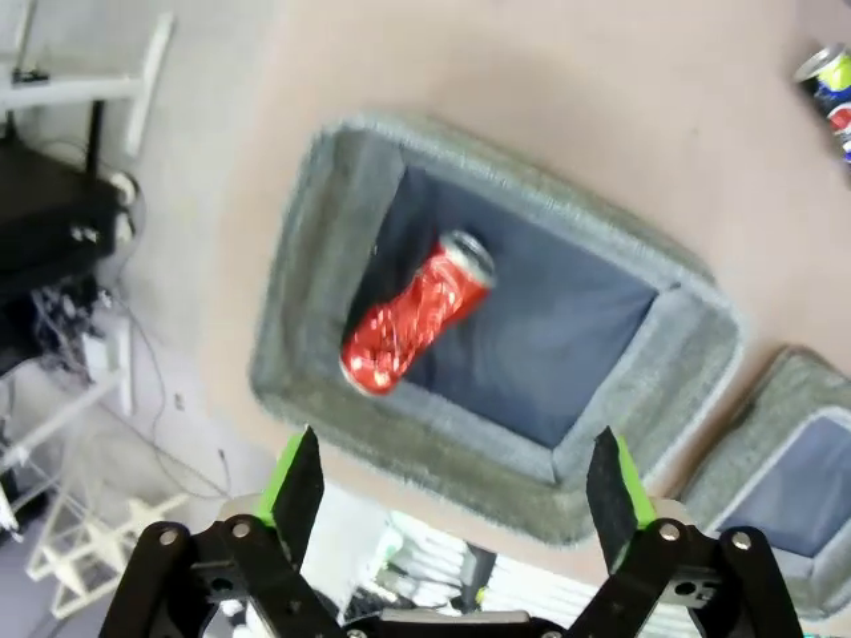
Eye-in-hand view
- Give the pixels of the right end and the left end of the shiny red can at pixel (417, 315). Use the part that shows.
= (485, 249) and (348, 380)
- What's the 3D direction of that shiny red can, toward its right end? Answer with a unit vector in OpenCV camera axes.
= x=0.64, y=-0.60, z=-0.47
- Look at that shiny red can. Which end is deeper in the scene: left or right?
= the left end
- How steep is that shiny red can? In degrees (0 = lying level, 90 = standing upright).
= 4°
